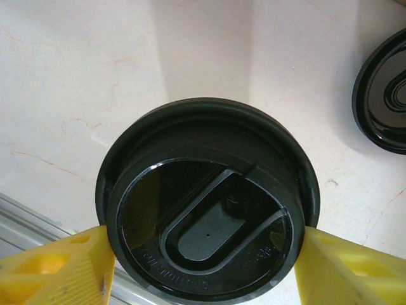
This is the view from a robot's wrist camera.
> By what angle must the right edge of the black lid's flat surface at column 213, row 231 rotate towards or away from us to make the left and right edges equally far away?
0°
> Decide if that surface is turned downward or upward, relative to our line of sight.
down
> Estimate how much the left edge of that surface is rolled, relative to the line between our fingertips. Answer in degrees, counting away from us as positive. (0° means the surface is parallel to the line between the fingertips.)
2
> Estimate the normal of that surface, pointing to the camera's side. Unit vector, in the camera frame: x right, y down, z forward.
x=-0.03, y=0.29, z=-0.96
